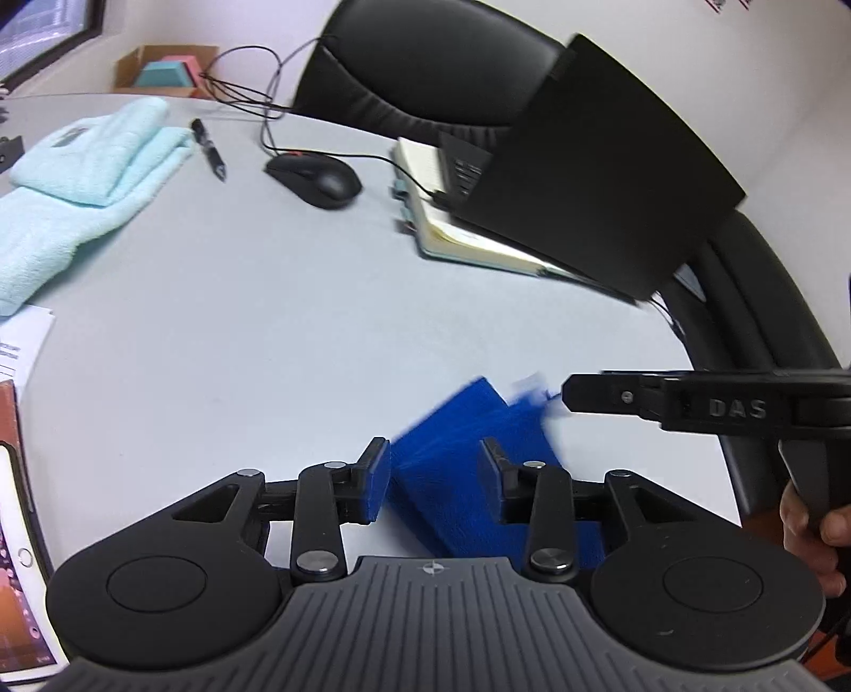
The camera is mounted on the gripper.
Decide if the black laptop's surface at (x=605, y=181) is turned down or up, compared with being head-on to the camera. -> Down.
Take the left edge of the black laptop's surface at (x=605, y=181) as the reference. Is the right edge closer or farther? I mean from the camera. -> Farther.
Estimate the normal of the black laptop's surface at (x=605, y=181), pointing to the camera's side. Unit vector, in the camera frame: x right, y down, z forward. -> x=0.08, y=0.79, z=-0.61
